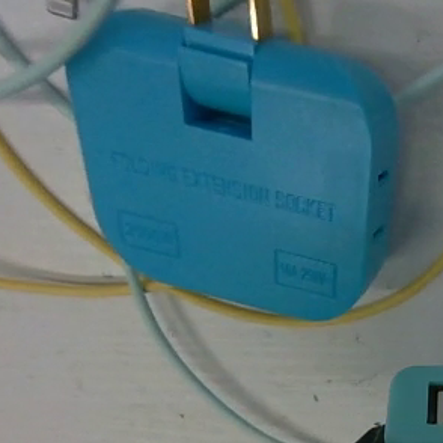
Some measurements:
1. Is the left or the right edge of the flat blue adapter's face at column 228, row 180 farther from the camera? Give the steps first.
Normal (right, down, forward): [-0.52, 0.34, -0.78]
Result: left
